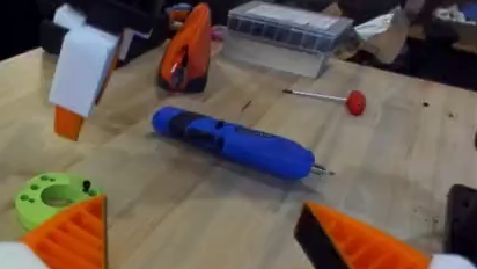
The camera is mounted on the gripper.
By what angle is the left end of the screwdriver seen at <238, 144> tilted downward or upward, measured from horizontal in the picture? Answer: 19 degrees upward.
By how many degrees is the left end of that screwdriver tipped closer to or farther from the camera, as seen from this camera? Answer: 14 degrees farther from the camera.
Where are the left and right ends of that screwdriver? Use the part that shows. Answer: <153, 115> and <332, 176>
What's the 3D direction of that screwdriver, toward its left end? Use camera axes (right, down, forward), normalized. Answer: x=-0.91, y=-0.33, z=0.24
